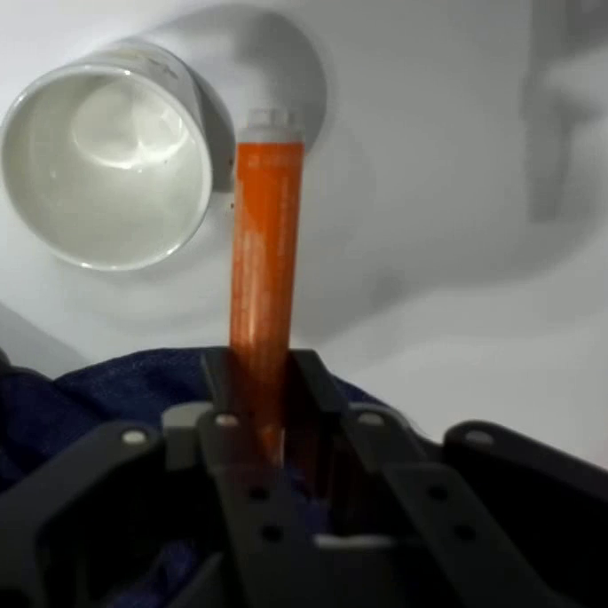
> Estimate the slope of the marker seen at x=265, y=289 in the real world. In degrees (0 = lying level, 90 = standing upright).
20 deg
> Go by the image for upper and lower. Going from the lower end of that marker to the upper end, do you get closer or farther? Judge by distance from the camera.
closer
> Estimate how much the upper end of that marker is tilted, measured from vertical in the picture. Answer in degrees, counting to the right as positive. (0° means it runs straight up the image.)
3
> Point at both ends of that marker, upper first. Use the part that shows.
x=273, y=109 and x=257, y=463
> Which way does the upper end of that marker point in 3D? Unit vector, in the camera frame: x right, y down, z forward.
(0.05, -0.97, -0.24)
